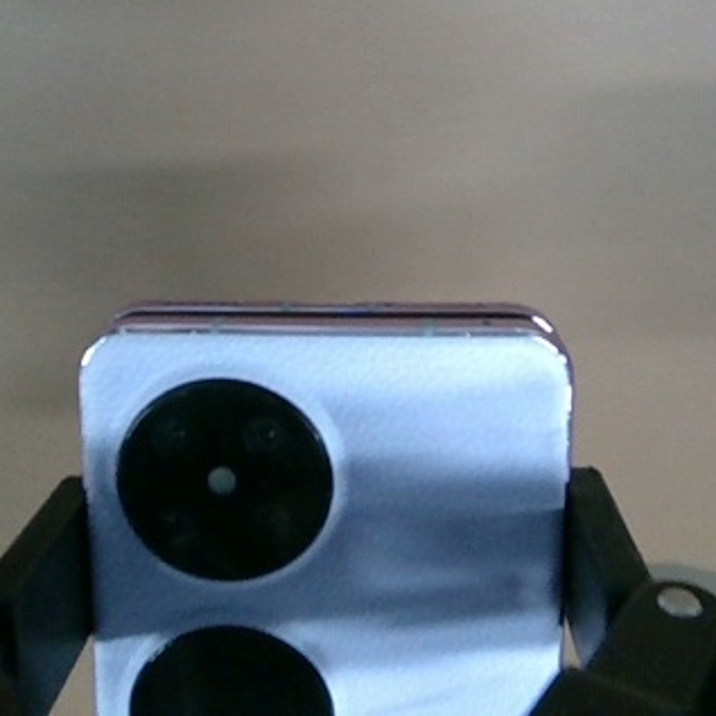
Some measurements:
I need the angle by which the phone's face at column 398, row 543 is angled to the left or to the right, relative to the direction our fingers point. right by 2°
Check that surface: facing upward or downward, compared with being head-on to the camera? down
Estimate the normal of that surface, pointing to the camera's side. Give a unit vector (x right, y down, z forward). (0.00, 0.29, -0.96)
